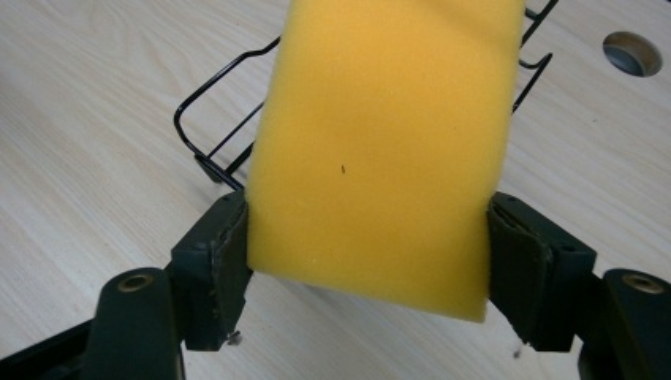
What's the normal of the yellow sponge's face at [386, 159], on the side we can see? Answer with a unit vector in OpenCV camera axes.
x=-0.02, y=-0.06, z=-1.00

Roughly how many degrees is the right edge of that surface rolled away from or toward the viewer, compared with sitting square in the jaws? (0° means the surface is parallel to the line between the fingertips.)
toward by 2°

